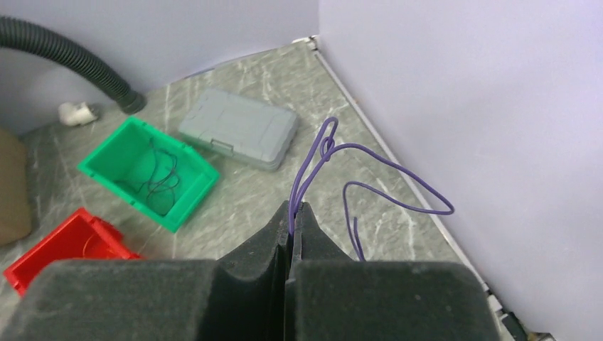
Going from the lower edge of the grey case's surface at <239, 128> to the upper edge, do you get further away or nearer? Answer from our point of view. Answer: Further away.
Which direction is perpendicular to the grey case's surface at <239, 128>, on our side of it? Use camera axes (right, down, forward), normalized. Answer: (-0.03, -0.46, -0.89)
